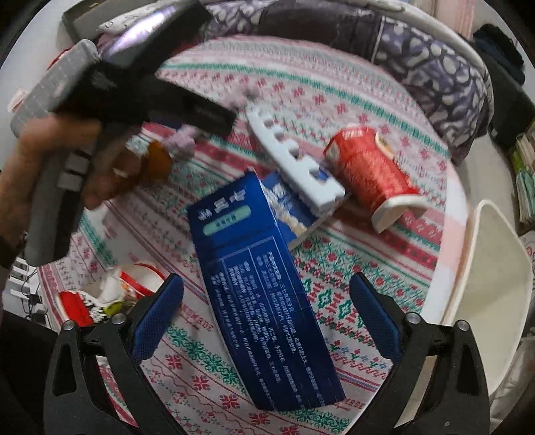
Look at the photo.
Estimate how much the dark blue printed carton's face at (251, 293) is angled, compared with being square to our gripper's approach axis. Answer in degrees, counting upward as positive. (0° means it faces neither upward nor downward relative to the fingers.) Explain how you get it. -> Normal (right, down, forward): x=-0.24, y=-0.19, z=-0.95
Fingers: x=0.00, y=-0.25, z=0.97
Result: 26
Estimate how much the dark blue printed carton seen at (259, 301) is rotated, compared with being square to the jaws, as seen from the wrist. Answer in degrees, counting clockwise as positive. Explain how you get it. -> Ends: upper (219, 180); lower (307, 415)
Axis, lower to upper (right, down, forward): x=-0.34, y=-0.90, z=0.27
Fingers: x=0.00, y=-0.25, z=0.97
Result: -23
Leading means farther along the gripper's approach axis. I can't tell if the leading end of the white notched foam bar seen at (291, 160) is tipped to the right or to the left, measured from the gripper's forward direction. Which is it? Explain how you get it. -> Ends: upper (249, 111); lower (331, 211)
Axis, lower to upper (right, down, forward): x=-0.40, y=-0.74, z=0.54
Fingers: x=0.00, y=-0.25, z=0.97
Result: left
